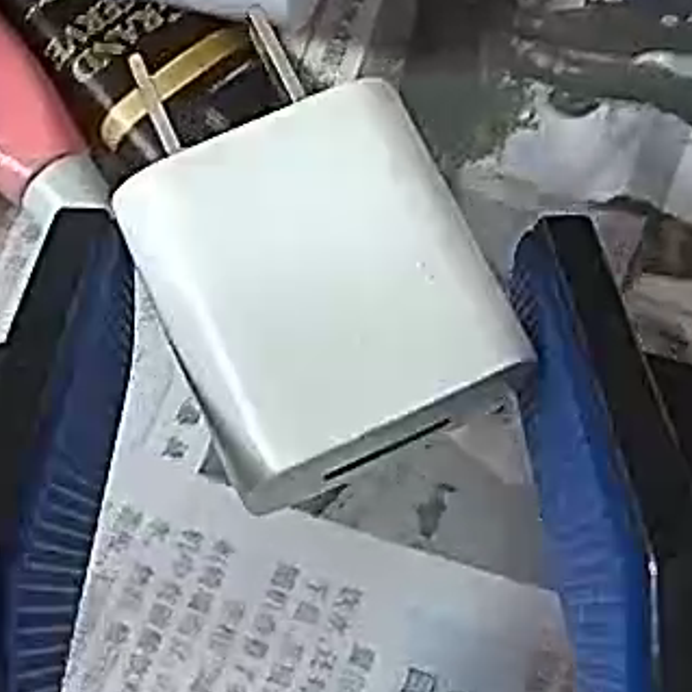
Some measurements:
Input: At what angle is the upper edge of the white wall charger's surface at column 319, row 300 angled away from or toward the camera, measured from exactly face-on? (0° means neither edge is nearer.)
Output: 11 degrees away.
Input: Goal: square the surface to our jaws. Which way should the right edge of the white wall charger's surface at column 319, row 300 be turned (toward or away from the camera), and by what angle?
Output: Turn it 4 degrees away from the camera.
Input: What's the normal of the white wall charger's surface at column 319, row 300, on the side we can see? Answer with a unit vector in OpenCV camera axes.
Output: x=-0.06, y=-0.16, z=-0.99
